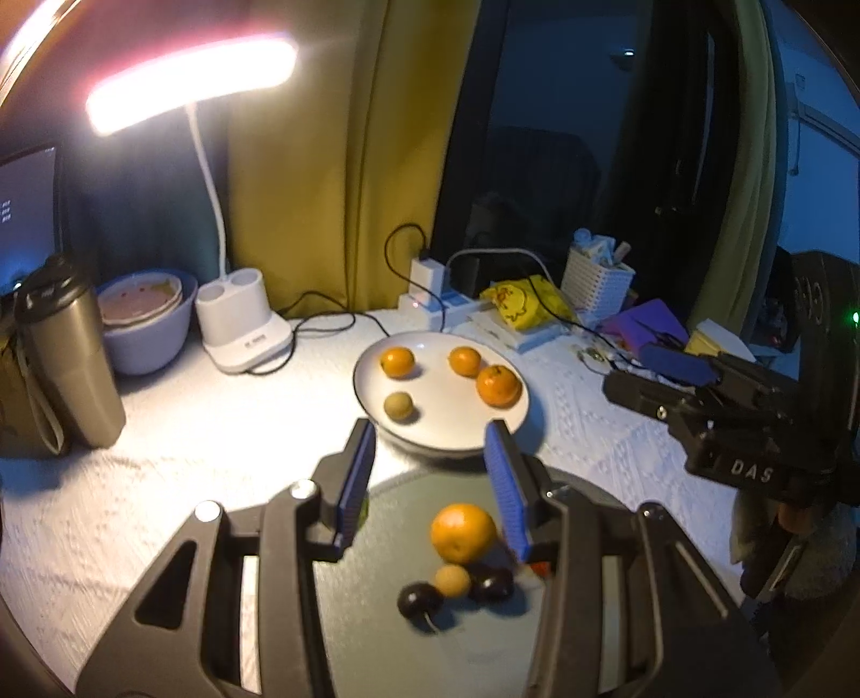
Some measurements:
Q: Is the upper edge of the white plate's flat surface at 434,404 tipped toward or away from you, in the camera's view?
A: away
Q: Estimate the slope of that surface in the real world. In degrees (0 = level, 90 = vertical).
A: 2°
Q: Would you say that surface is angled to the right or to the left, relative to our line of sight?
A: right
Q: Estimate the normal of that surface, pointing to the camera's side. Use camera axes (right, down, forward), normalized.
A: x=0.18, y=-0.81, z=-0.56
